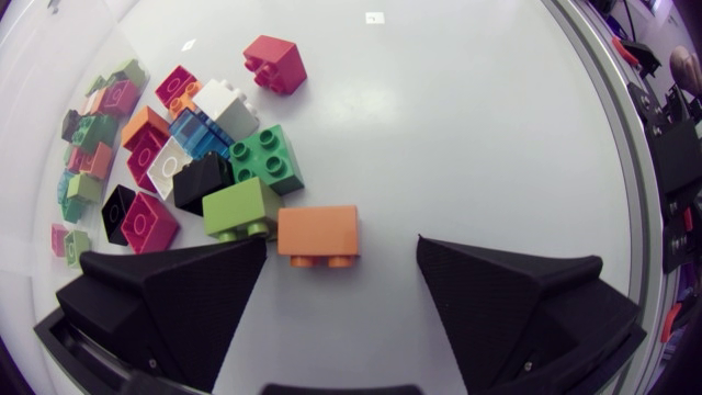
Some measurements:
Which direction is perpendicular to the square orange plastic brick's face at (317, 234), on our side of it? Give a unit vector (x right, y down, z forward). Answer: (-0.08, -0.25, -0.96)
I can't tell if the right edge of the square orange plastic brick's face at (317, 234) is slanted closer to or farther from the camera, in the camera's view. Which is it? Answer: Closer to the camera.
